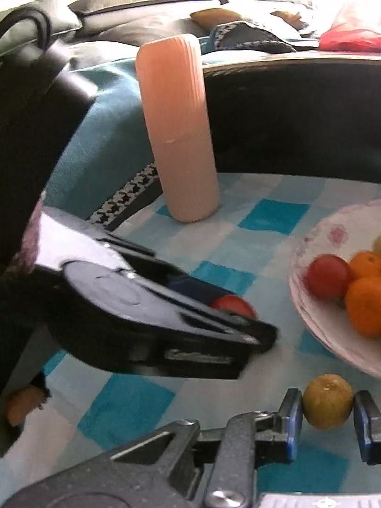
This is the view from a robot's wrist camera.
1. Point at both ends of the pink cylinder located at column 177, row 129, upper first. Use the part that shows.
column 164, row 38 and column 196, row 220
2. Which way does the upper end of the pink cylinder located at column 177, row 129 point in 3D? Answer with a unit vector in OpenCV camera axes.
(-0.25, -0.79, -0.57)
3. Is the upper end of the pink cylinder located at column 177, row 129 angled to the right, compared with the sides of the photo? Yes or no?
no
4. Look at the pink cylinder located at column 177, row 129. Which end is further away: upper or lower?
lower
